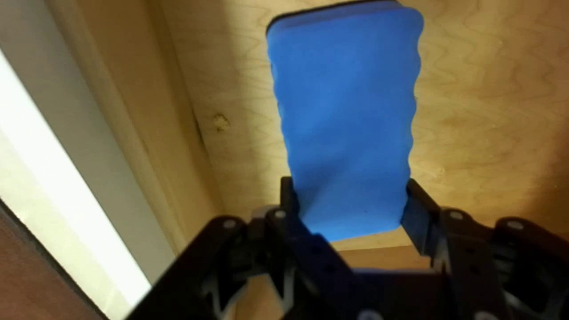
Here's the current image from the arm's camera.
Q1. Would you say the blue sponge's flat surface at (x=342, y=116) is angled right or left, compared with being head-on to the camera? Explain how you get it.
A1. Normal (right, down, forward): (0.08, 0.46, -0.88)
Result: Right

